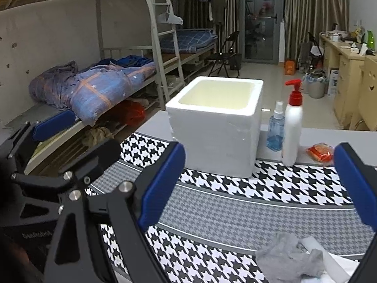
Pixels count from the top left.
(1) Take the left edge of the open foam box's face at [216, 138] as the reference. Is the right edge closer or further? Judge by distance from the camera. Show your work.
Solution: Normal (right, down, forward): x=-0.40, y=0.59, z=-0.70
Result: Closer
